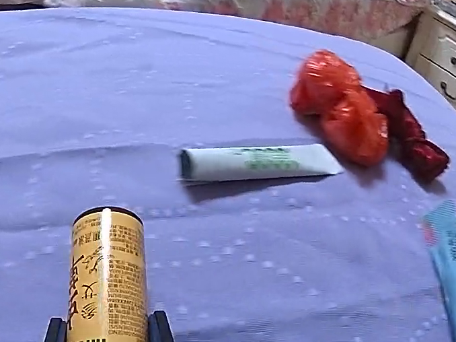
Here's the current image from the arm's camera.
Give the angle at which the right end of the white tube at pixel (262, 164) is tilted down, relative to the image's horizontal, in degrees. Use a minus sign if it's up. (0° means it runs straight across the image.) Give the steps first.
Ends: right (344, 162); left (179, 167)
Result: -2
